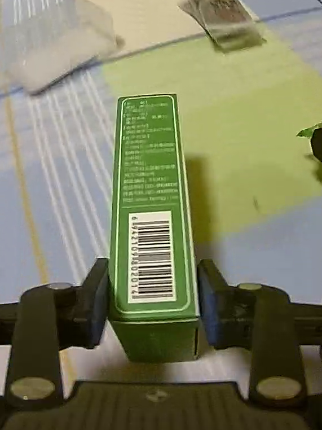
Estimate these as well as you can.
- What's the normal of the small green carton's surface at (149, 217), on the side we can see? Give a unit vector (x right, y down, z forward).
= x=-0.06, y=-0.57, z=-0.82
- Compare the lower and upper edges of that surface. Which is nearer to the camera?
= lower
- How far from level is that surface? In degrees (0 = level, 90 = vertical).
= 3 degrees
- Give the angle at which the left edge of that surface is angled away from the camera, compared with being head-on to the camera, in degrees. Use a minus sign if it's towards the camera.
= 5
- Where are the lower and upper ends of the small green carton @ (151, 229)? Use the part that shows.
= (157, 362) and (145, 95)
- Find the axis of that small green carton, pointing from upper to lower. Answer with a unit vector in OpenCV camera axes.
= x=0.05, y=0.82, z=-0.56
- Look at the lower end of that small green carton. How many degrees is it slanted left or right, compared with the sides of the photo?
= right by 3 degrees
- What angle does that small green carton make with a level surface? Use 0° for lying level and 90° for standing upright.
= 2 degrees
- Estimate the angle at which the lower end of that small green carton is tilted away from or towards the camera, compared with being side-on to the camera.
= towards by 36 degrees
